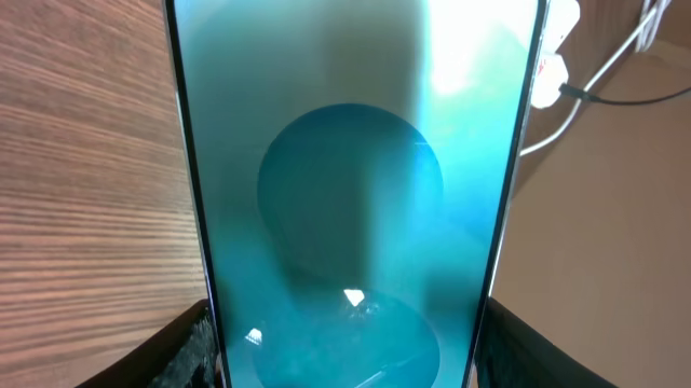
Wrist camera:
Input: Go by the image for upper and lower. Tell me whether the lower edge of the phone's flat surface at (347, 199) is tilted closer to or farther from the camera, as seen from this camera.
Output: farther from the camera
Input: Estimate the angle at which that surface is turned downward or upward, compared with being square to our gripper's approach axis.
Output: 7 degrees upward
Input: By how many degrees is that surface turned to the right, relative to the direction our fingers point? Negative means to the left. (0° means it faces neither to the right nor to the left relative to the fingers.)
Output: 1
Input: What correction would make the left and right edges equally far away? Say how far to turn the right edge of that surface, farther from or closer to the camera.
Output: turn it 1 degree closer to the camera
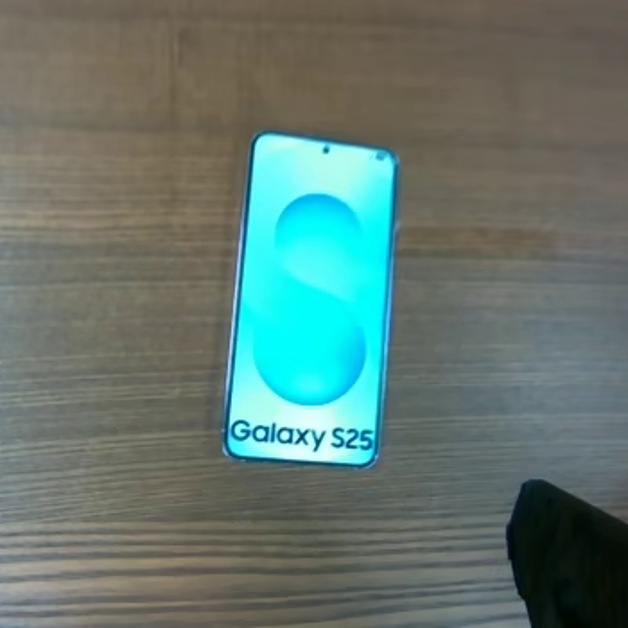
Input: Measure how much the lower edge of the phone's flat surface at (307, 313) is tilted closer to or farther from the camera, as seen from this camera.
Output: 5 degrees closer to the camera
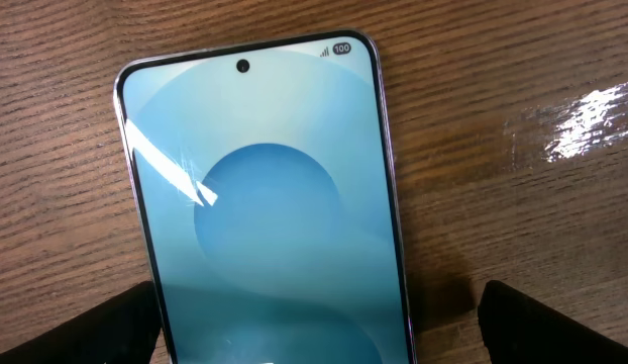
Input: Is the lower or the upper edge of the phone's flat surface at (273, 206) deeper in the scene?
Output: the lower edge
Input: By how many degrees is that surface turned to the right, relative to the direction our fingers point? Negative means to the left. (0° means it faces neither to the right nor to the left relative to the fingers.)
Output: 2
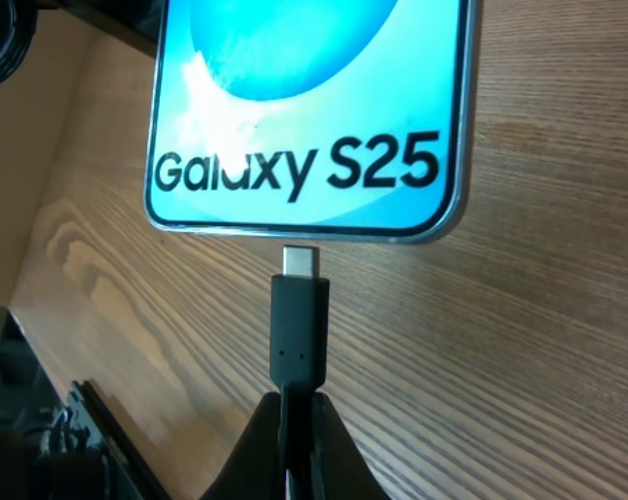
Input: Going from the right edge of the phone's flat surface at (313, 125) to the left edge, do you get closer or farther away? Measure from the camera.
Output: farther away
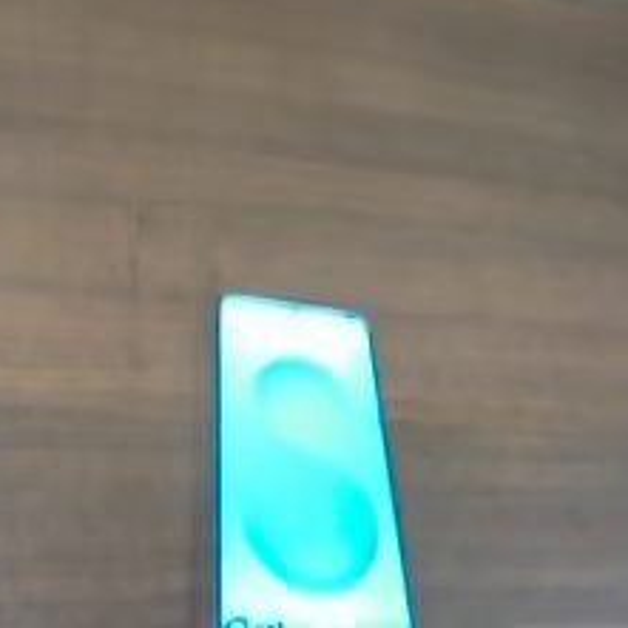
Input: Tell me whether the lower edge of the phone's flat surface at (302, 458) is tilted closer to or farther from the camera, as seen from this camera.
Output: closer to the camera
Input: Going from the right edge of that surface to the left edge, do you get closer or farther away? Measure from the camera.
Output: closer
